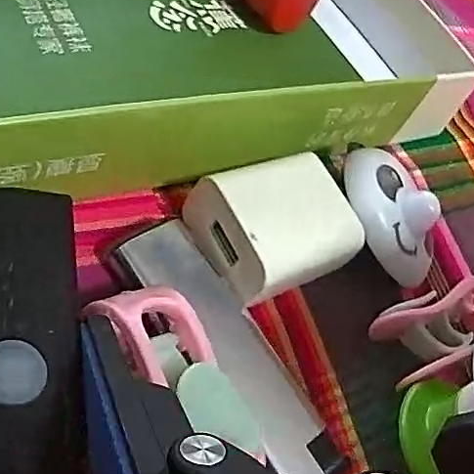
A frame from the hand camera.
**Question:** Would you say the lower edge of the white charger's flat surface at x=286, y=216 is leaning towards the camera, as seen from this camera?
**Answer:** yes

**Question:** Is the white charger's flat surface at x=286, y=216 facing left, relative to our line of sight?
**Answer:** no

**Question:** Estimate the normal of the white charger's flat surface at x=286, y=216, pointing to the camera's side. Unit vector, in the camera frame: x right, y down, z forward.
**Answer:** (0.47, -0.48, -0.74)

